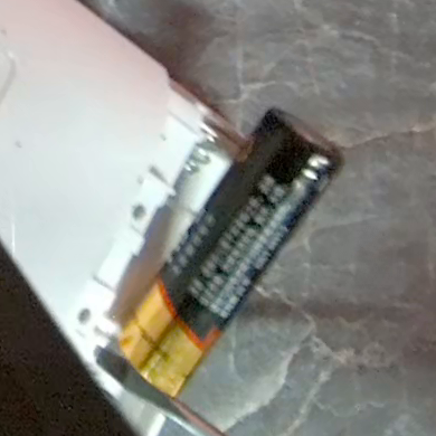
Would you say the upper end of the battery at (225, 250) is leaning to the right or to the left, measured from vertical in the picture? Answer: right
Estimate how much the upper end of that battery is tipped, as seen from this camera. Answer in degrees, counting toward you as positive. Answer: -3
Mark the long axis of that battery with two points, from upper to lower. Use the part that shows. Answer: (304, 125) and (145, 378)
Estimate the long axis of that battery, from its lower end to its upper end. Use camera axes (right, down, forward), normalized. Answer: (0.58, -0.81, 0.08)
